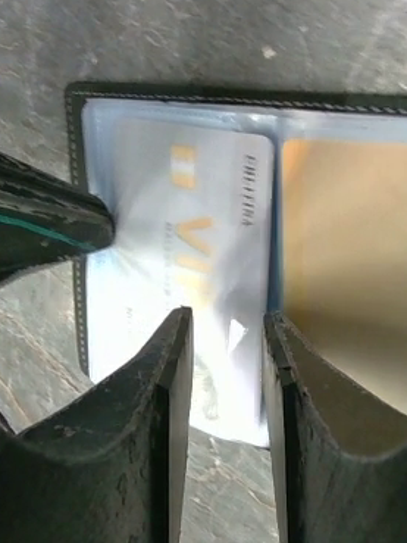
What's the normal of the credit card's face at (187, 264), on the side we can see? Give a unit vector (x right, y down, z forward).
(-0.61, 0.27, -0.74)
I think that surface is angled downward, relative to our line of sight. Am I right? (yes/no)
Yes.
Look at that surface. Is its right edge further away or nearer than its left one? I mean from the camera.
Nearer.
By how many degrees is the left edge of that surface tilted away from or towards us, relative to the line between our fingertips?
Away by 36°.
